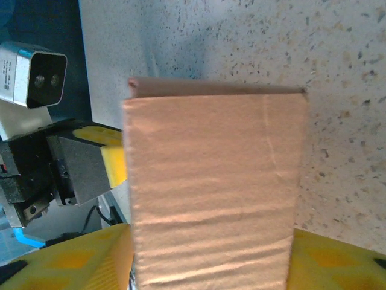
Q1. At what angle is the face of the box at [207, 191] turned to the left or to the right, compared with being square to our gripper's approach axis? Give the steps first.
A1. Normal (right, down, forward): (0.12, 0.23, -0.97)
Fingers: (0.01, -0.43, 0.90)
Result: right by 8°

